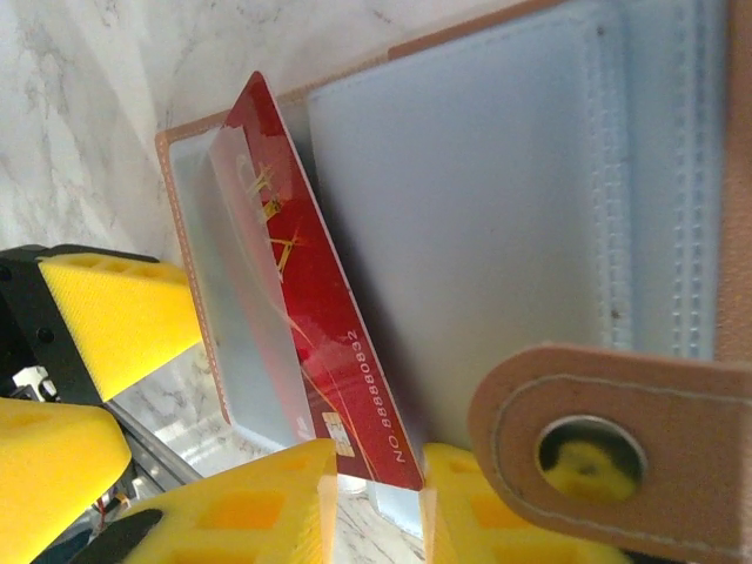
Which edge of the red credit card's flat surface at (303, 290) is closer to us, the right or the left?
Right

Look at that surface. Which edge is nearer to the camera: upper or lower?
Upper

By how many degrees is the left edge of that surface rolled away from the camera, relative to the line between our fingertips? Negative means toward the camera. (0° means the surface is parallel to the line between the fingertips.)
47

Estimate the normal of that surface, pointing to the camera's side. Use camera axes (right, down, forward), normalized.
(-0.73, 0.29, -0.62)

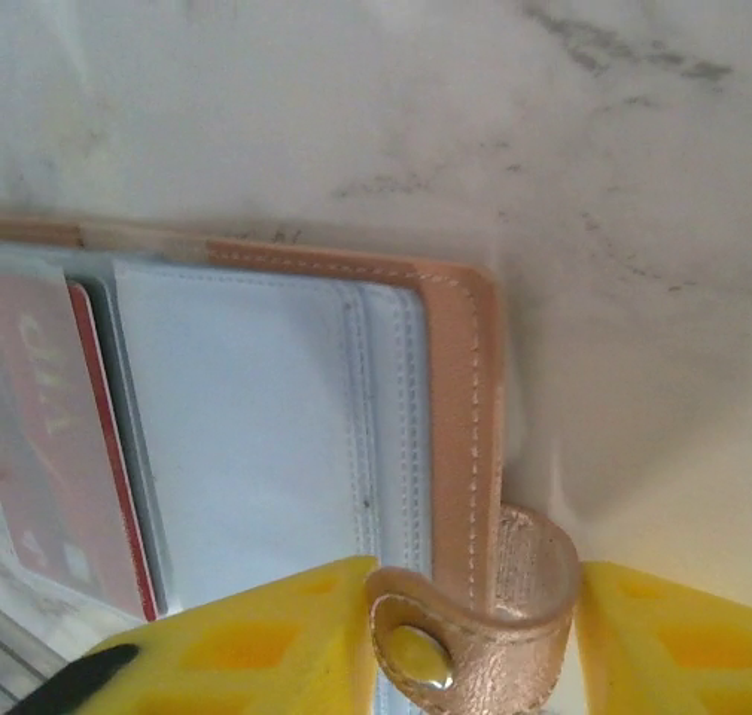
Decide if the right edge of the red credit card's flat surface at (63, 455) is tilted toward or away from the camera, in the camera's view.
Toward

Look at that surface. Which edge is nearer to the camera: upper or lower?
Upper

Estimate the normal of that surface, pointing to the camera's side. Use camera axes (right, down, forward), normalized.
(-0.58, 0.31, -0.75)

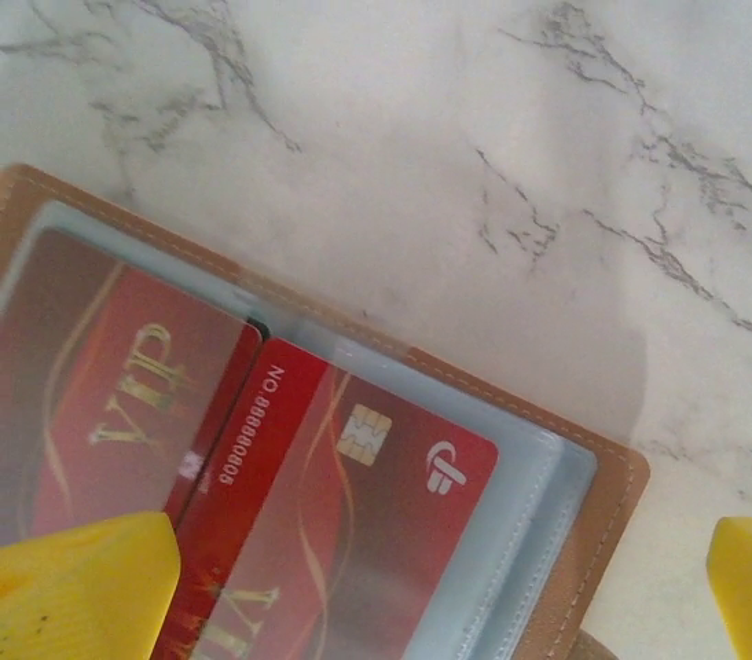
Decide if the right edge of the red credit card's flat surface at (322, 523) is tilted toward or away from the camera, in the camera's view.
Toward

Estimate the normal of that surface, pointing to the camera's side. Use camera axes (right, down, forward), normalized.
(-0.16, -0.03, -0.99)

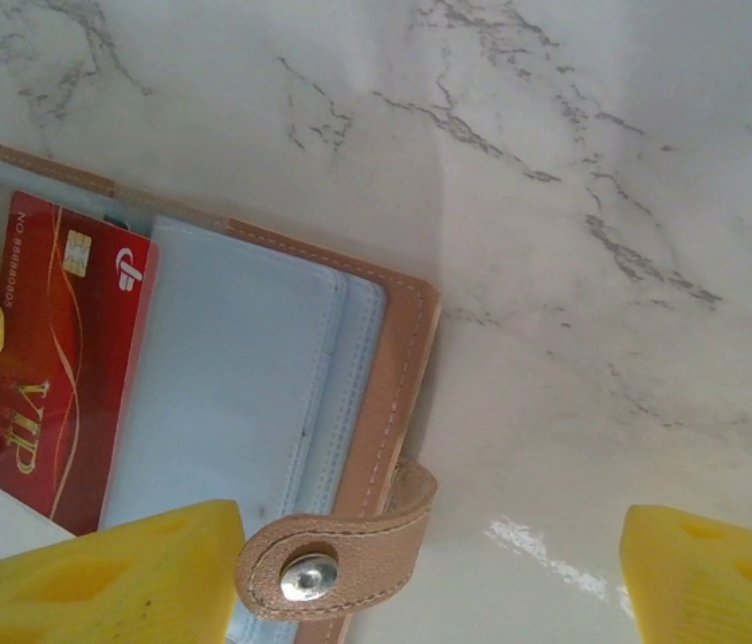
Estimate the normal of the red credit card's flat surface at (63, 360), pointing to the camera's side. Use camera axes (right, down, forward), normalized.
(-0.43, 0.05, -0.90)

